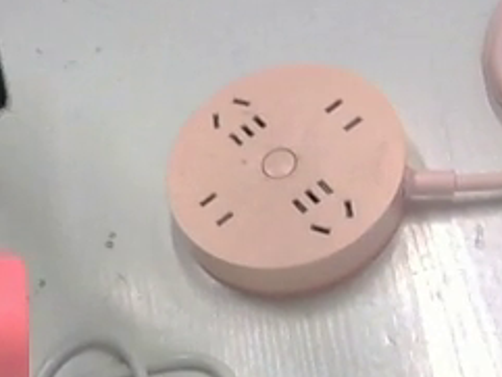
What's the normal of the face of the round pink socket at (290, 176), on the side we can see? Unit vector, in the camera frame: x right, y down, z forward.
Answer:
x=-0.16, y=-0.48, z=-0.86
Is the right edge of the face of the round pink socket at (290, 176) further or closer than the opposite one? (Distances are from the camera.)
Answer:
closer
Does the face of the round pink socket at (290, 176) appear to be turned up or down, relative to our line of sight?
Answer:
up
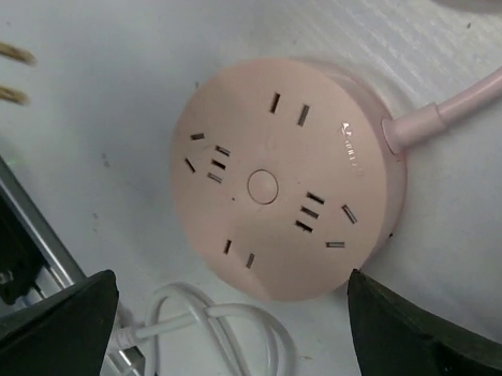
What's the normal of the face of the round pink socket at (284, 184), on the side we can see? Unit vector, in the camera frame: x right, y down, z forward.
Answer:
x=-0.53, y=0.18, z=-0.83
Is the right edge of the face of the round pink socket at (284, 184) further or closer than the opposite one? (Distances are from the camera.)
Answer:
closer
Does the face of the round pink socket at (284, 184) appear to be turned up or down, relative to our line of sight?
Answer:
down
